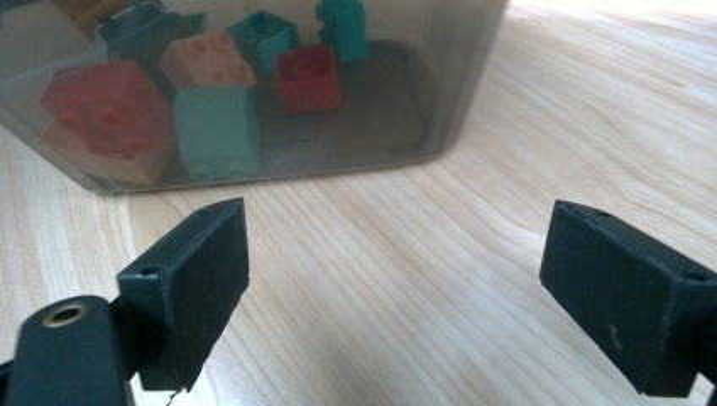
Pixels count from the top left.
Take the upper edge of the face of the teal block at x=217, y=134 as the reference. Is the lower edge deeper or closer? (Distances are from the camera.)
Deeper.
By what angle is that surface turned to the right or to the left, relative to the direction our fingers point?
To the right by 6 deg.
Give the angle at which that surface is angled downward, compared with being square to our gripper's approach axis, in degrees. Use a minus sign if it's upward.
36
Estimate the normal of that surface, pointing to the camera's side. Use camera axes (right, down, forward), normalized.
(0.09, 0.81, -0.58)
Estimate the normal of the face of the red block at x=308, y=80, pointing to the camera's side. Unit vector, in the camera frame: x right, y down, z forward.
(0.09, 0.83, -0.55)
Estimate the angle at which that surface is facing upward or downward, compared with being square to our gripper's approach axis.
Downward by 38 deg.
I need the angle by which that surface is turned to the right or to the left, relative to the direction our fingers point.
To the right by 7 deg.
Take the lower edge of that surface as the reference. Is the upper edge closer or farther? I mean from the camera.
Closer.
